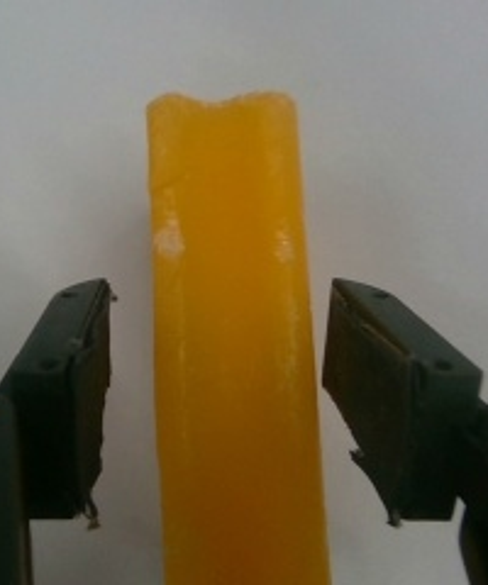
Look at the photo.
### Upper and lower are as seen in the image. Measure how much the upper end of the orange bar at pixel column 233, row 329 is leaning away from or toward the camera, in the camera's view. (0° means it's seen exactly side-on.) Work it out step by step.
Ends: upper column 214, row 90; lower column 251, row 584
Axis, lower to upper (right, down, forward): [-0.08, -1.00, 0.06]
Result: 0°

